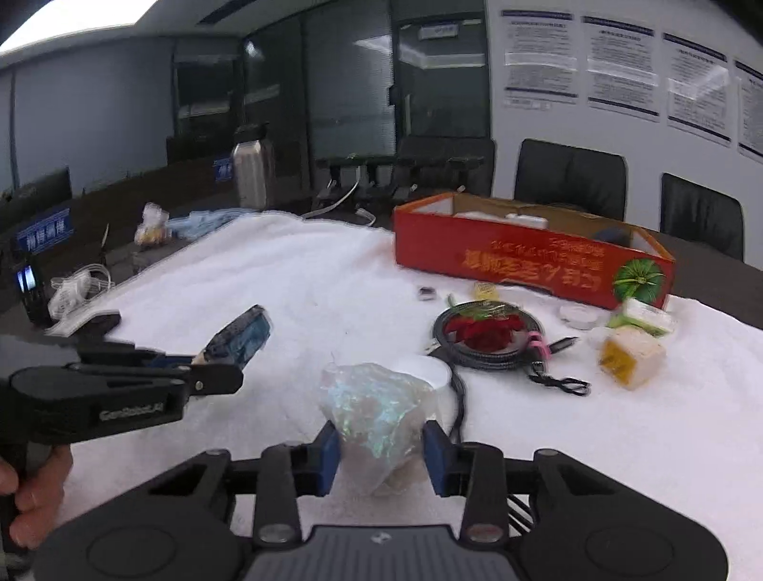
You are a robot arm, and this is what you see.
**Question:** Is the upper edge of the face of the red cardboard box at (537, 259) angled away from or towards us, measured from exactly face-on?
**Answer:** Towards us.

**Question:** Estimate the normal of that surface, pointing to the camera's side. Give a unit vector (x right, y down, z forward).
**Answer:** [-0.45, 0.39, -0.80]

